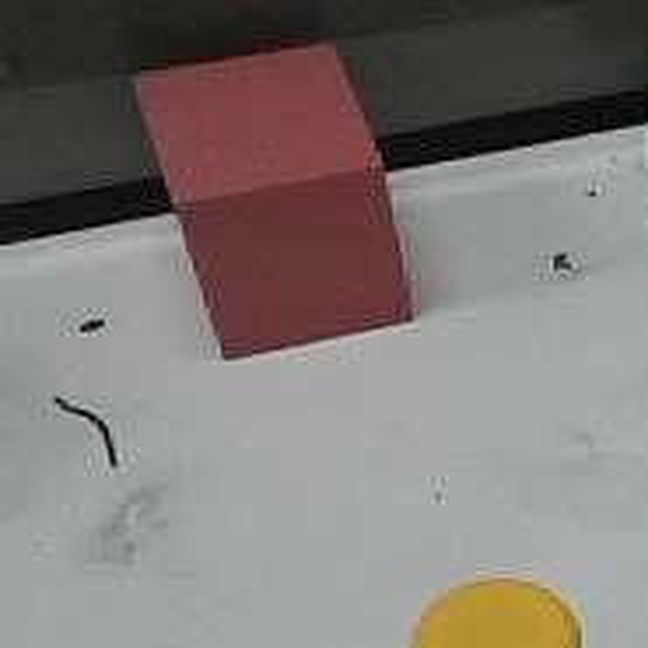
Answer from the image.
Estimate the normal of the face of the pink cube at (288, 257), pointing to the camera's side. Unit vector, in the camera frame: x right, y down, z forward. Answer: x=0.20, y=0.65, z=-0.73
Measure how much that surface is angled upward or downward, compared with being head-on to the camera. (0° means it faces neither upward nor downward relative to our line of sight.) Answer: Down by 40 degrees
